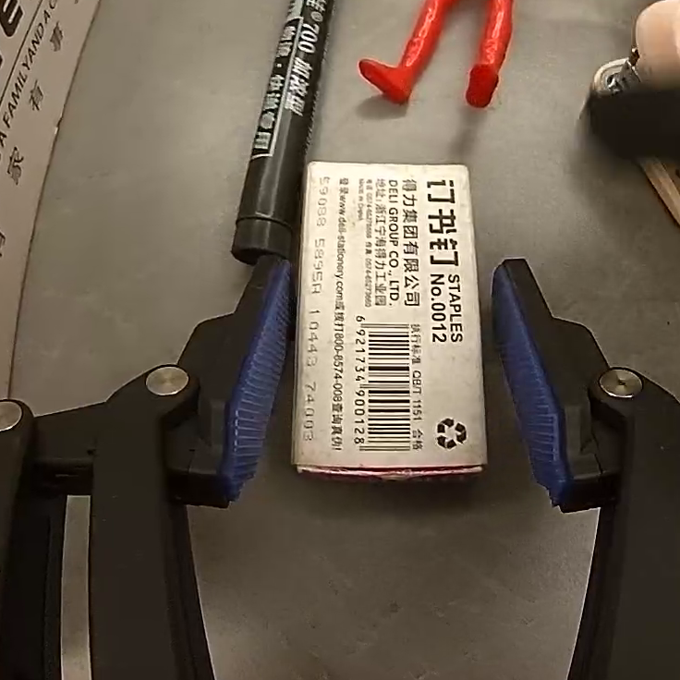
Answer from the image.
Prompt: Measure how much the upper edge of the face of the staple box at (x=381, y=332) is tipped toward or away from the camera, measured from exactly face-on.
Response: 13° away from the camera

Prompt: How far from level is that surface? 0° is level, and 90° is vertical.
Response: 2°

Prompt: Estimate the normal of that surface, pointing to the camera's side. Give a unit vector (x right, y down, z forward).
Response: (-0.05, -0.22, -0.98)

